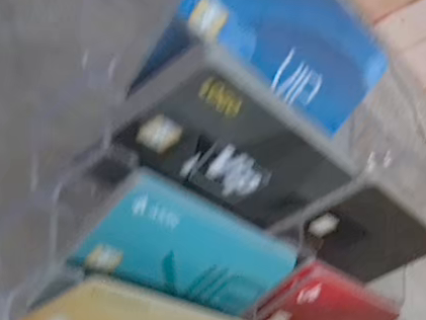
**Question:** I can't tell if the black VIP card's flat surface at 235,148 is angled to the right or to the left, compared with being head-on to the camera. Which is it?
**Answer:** Right.

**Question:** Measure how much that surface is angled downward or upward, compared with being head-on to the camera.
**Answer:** Down by 56 degrees.

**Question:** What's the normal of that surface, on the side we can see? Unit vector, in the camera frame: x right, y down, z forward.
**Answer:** x=0.20, y=0.82, z=-0.54

